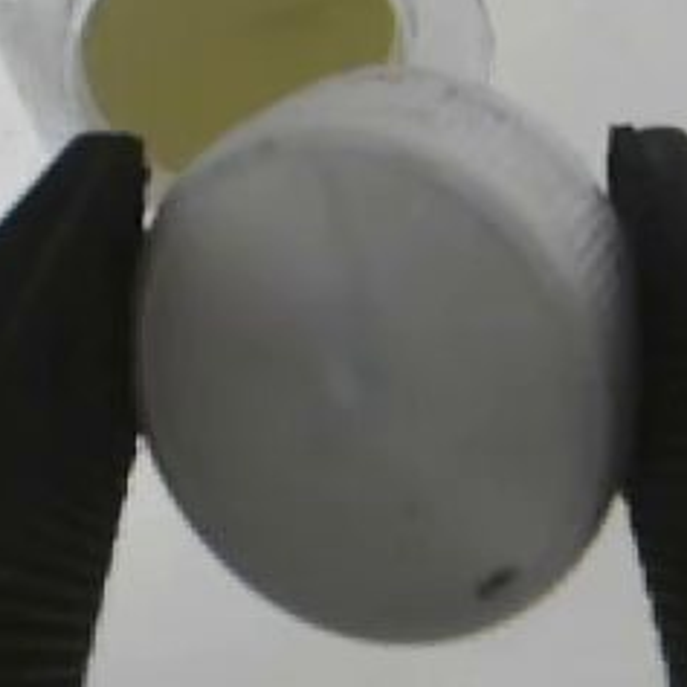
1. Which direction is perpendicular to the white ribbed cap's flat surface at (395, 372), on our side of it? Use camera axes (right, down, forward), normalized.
[-0.22, 0.38, -0.90]
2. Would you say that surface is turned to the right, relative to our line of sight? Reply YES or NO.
NO
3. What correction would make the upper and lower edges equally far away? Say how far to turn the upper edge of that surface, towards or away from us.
Turn it away from us by 24 deg
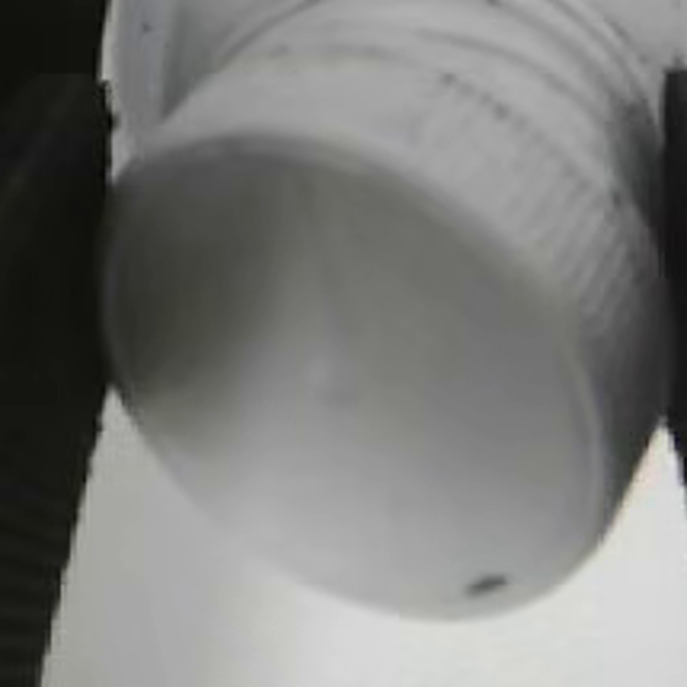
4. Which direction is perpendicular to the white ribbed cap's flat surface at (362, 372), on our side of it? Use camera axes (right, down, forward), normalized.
[-0.30, 0.53, -0.79]
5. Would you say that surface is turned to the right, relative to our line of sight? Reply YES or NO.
NO
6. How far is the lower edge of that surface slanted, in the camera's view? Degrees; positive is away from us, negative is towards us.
34
